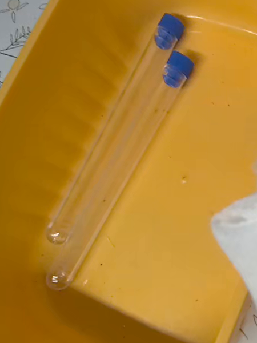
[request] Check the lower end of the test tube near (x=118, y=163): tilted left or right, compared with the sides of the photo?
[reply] Left
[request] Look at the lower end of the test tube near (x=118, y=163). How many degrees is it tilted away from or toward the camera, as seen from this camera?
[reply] Toward by 2 degrees
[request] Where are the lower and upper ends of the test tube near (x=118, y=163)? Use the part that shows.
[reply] (x=53, y=288) and (x=177, y=50)
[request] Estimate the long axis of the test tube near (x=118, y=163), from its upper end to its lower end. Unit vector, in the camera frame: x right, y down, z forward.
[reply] x=-0.45, y=0.89, z=-0.03
